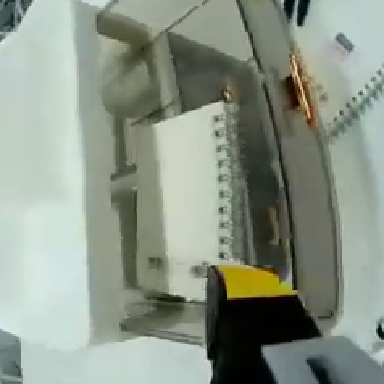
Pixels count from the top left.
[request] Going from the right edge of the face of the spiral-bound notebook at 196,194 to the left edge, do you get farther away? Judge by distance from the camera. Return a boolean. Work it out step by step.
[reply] Normal (right, down, forward): x=-0.61, y=-0.01, z=-0.79
Result: true
